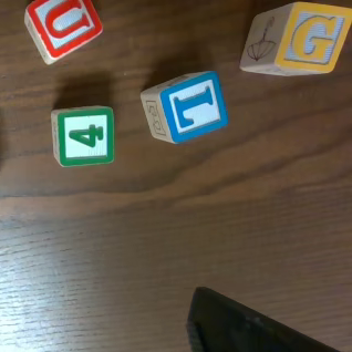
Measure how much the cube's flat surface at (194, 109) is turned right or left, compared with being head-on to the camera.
Right by 26°.
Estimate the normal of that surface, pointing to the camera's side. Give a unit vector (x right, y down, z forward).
x=0.40, y=0.20, z=-0.89
